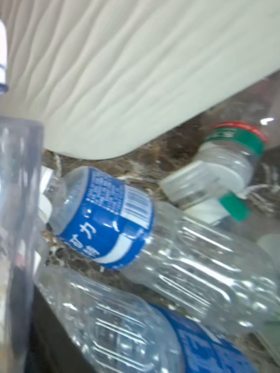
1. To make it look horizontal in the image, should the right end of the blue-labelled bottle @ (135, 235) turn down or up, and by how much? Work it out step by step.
Ends: right (274, 314); left (48, 185)
Result: turn it 30° up
